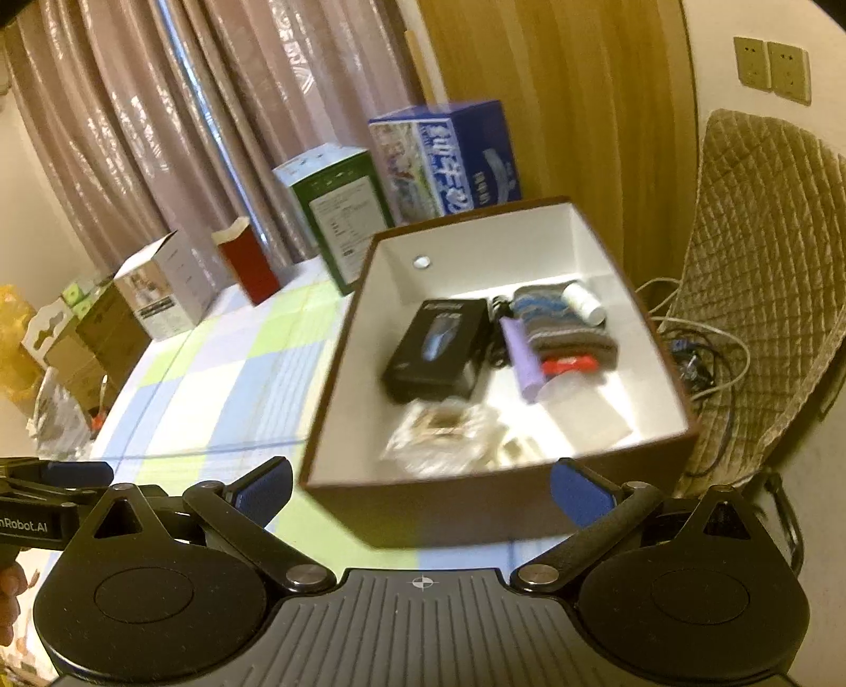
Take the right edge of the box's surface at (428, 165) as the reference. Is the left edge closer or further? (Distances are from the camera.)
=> further
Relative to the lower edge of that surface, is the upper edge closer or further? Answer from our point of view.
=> closer
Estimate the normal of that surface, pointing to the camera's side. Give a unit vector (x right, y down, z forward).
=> [-0.83, 0.51, -0.24]
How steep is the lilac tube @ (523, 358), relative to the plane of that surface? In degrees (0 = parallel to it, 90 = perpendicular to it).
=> 27°
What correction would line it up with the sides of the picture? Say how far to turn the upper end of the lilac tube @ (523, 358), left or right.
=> turn it right by 20°
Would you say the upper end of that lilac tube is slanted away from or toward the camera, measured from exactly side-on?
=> away from the camera
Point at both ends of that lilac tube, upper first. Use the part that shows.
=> (507, 315) and (538, 401)
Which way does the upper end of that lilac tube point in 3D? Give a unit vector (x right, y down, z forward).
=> [-0.06, -0.64, 0.76]
